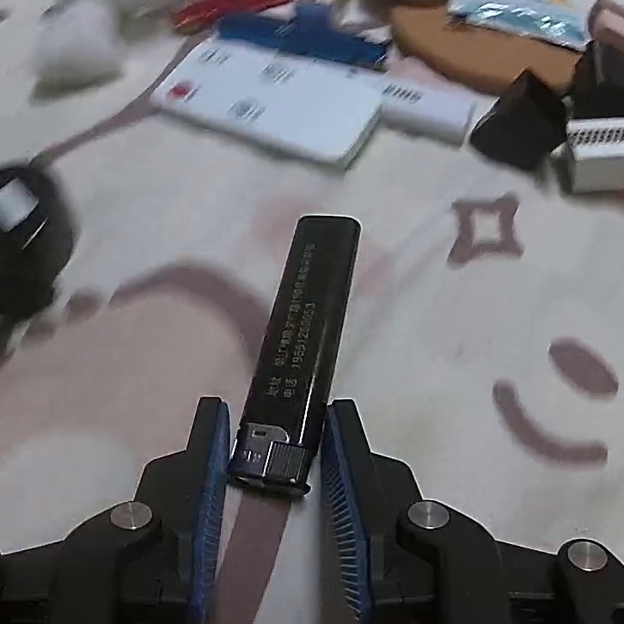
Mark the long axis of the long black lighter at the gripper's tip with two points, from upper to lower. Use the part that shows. <332, 213> and <265, 492>
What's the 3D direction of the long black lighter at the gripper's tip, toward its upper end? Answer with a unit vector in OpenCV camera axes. x=0.20, y=-0.84, z=0.50
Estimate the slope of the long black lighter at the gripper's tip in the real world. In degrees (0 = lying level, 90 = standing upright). 1 degree.
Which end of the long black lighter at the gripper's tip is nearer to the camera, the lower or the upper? The lower end.
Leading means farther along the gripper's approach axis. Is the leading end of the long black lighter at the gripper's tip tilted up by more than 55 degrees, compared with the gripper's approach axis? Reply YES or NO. NO
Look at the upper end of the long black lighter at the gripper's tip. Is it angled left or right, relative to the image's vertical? Right.
